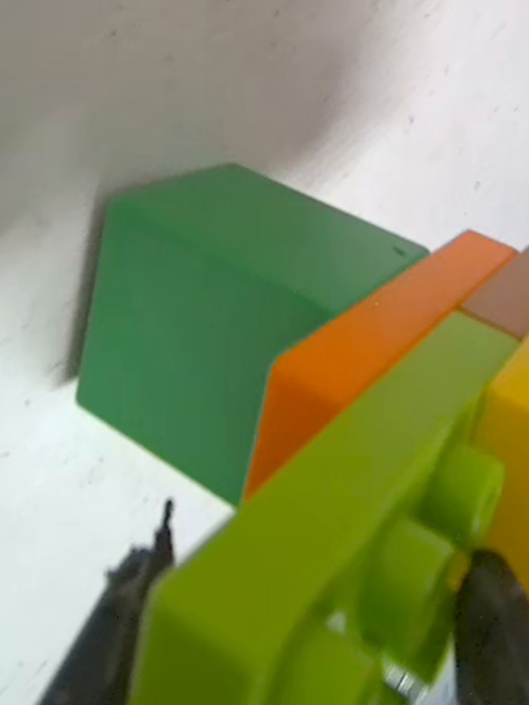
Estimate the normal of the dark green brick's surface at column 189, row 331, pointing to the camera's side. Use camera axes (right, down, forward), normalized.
x=-0.33, y=0.39, z=-0.86
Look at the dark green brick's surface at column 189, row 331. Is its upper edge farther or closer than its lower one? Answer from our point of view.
Closer.
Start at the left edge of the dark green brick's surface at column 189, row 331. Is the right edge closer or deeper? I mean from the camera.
Closer.
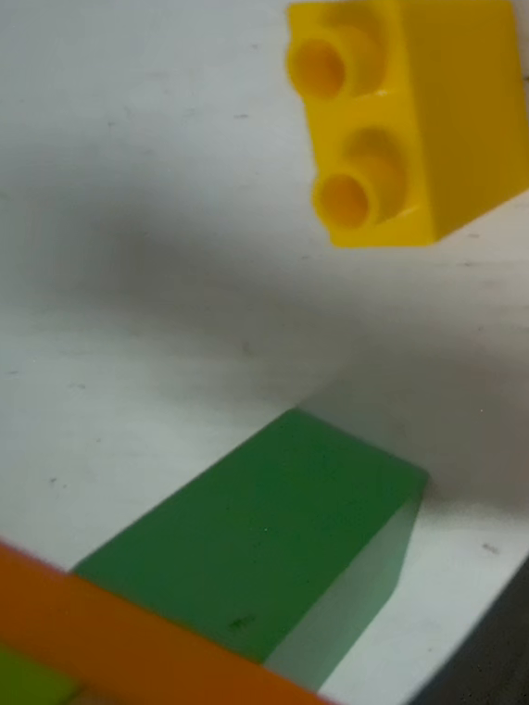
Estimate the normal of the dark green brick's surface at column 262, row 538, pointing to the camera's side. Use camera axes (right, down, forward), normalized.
x=-0.04, y=-0.73, z=-0.69
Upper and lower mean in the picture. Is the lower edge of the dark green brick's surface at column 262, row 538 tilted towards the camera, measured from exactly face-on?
Yep.
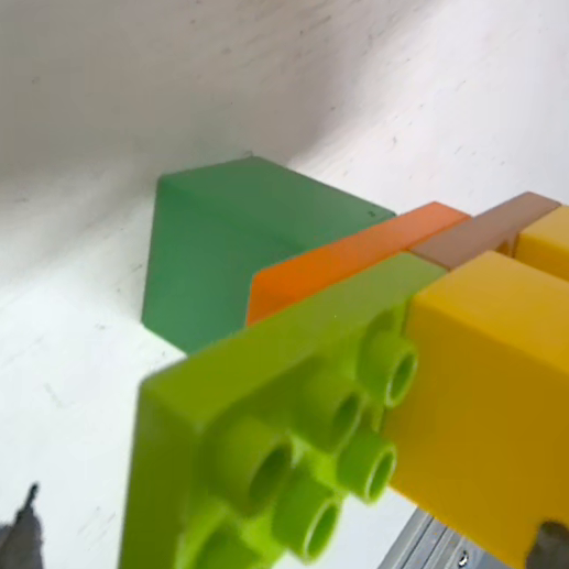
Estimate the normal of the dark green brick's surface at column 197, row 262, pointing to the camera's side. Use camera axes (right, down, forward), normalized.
x=-0.47, y=0.30, z=-0.83
